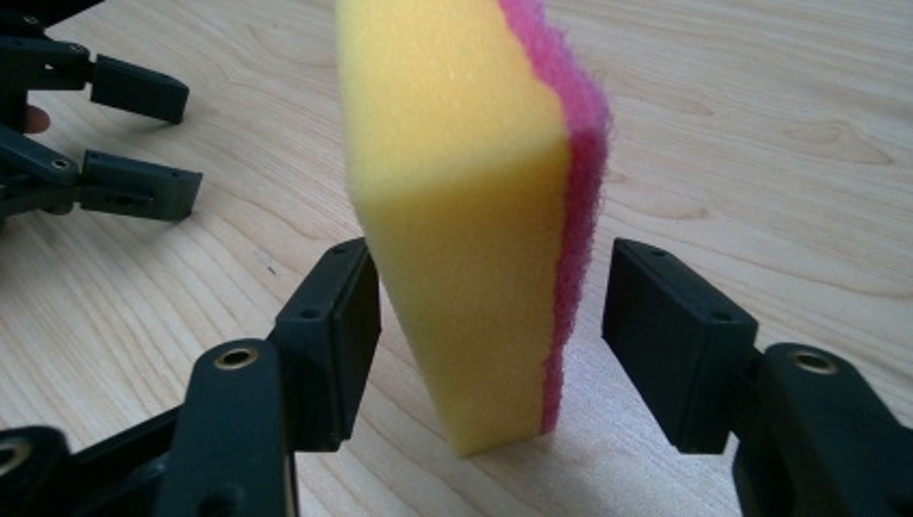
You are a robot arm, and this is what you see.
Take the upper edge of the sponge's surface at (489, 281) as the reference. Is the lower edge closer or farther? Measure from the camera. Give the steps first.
Normal (right, down, forward): (0.13, 0.79, -0.60)
Result: Farther.
